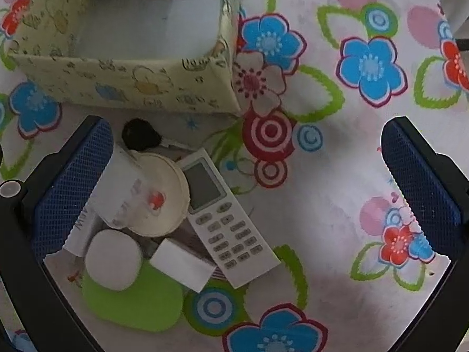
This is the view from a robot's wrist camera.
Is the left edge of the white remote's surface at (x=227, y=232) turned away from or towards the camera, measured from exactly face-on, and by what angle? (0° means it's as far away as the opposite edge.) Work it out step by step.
Normal (right, down, forward): x=-0.06, y=-0.18, z=-0.98
Result: 5° away.

